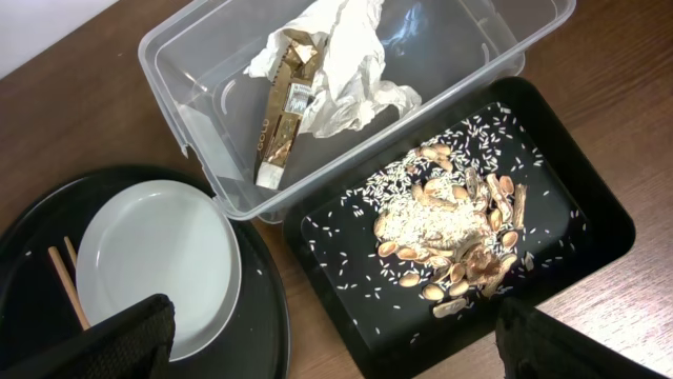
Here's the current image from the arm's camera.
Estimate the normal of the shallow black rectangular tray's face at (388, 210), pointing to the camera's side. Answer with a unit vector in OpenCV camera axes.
(-0.11, -0.10, -0.99)
